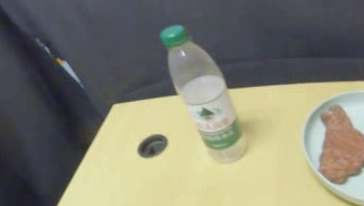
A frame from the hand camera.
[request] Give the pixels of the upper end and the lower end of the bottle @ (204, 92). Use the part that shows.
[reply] (169, 26) and (233, 161)
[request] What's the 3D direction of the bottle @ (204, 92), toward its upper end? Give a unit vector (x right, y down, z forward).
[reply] (-0.37, -0.83, -0.41)
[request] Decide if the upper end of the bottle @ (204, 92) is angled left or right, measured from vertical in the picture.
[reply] Left.
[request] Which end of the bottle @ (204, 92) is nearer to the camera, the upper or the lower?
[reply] The upper end.
